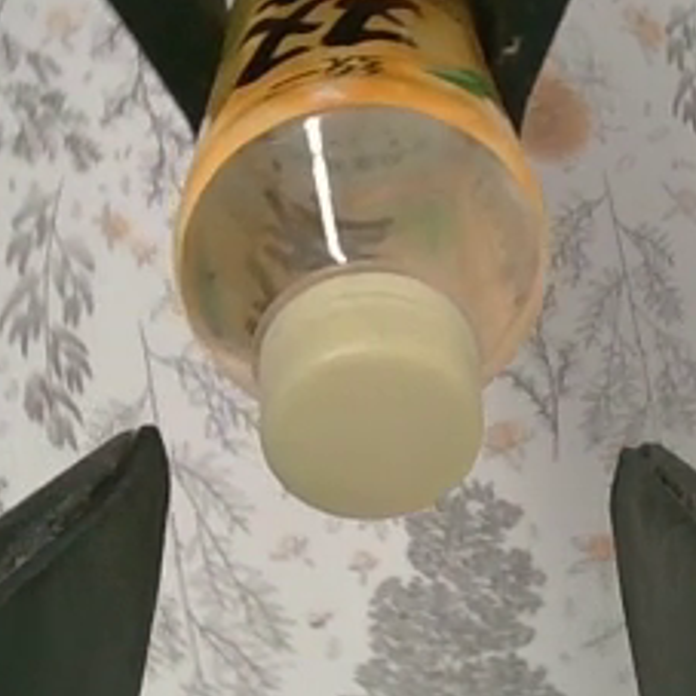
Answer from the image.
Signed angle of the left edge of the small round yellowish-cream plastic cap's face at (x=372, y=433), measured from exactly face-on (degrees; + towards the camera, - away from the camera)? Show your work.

Normal (right, down, forward): (0.03, 0.50, -0.87)
Result: 3

